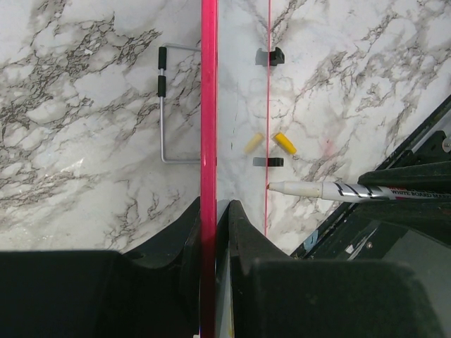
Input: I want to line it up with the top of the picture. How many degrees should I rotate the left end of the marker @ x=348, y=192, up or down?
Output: turn it 3° down
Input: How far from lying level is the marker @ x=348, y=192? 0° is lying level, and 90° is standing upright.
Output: 46°
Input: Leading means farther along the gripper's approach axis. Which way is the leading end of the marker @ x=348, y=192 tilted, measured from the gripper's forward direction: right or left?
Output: left
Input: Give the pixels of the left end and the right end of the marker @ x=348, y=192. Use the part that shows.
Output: x=267, y=188 and x=450, y=196
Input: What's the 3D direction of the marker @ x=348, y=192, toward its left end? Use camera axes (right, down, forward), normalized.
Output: [-0.91, -0.02, 0.41]
